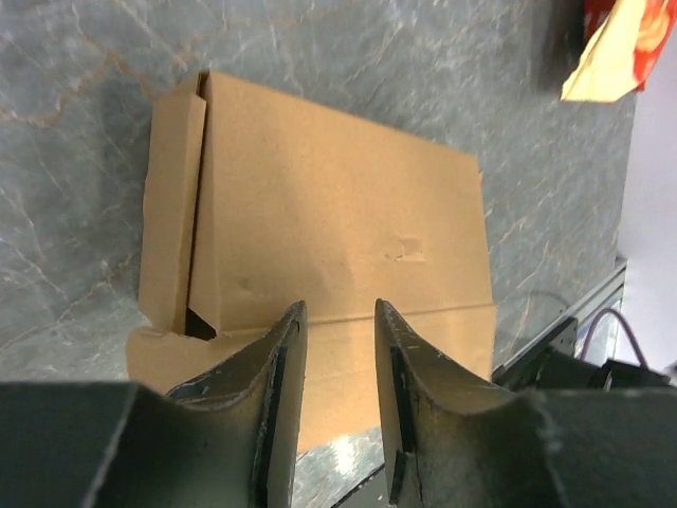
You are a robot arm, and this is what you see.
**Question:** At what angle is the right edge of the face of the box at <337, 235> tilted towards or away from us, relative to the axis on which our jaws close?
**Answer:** Away by 41°.

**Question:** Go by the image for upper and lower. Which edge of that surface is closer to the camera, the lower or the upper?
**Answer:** Lower.

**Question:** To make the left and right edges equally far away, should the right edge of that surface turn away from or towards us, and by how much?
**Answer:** Turn it towards us by 40°.

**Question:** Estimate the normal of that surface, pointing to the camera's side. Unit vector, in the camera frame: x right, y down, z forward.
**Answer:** [0.64, -0.08, -0.76]

